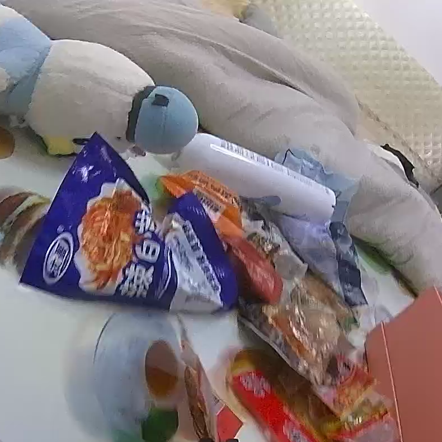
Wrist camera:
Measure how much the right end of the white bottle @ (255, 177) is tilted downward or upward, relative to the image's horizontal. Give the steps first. Ends: right (332, 214); left (176, 144)
Result: down by 24°
